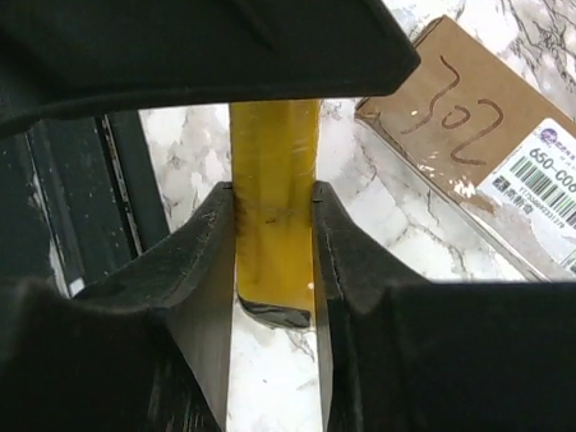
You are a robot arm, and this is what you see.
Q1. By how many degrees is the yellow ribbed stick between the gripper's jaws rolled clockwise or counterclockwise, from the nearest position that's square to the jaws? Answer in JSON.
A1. {"direction": "CW", "degrees": 3}

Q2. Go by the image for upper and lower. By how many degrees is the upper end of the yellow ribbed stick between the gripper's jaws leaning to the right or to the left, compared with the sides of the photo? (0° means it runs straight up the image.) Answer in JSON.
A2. {"direction": "right", "degrees": 1}

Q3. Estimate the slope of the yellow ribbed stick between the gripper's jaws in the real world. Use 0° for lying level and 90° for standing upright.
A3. 27°

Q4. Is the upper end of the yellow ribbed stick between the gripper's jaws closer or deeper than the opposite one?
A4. closer

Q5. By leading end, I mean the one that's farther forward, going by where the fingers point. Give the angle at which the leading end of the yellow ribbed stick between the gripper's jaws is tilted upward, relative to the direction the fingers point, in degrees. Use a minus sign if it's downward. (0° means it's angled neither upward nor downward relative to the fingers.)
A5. 69

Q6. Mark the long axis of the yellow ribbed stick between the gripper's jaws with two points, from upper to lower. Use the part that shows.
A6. (276, 100) and (273, 314)

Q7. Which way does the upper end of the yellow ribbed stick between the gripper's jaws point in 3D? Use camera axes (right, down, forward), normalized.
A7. [0.02, -0.77, -0.63]

